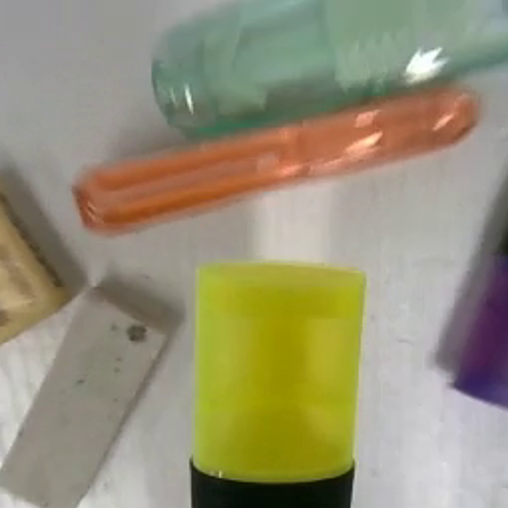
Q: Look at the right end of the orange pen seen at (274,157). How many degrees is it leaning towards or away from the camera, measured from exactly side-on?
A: Away by 7 deg.
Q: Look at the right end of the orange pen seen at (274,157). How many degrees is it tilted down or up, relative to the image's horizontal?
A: Up by 14 deg.
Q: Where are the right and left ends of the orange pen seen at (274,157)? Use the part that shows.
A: (476,108) and (78,207)
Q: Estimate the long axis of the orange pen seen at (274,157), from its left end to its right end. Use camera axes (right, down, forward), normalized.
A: x=0.97, y=-0.25, z=0.06
